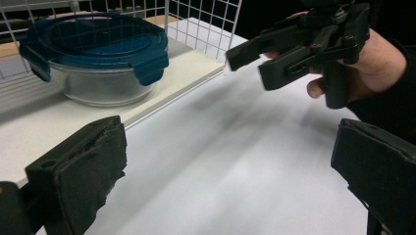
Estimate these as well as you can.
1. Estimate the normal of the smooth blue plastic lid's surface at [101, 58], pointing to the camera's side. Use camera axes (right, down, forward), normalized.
[0.17, -0.72, -0.68]
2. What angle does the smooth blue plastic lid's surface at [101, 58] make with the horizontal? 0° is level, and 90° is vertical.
2°
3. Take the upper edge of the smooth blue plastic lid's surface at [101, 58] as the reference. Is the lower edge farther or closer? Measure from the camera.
closer
